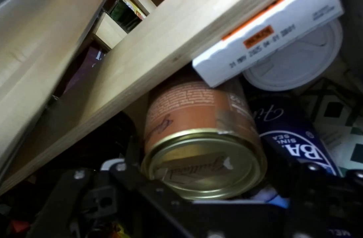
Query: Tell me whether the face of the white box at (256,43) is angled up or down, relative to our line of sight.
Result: down
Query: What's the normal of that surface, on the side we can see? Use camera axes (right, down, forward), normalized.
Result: (-0.02, 0.66, -0.75)
